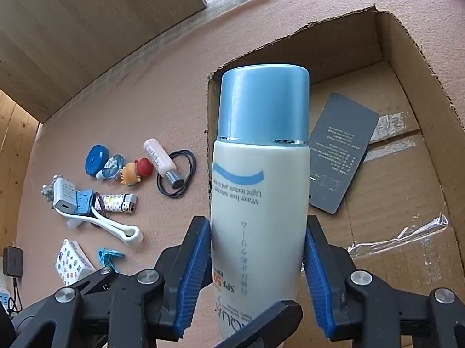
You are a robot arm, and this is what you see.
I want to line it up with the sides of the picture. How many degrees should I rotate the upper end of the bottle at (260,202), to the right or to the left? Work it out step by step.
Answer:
Ends: upper (270,63); lower (247,340)
Result: Turn it 5° to the left.
